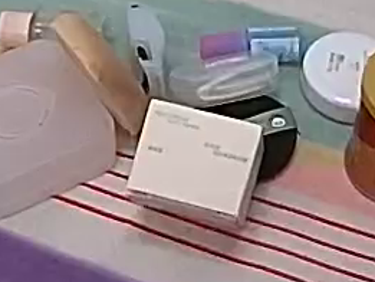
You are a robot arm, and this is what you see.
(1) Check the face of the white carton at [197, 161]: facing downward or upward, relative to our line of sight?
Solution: Upward
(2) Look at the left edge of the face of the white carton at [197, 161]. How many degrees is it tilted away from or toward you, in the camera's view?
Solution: 7° away from me
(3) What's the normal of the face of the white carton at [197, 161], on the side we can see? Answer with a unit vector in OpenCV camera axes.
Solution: x=-0.12, y=-0.20, z=-0.97
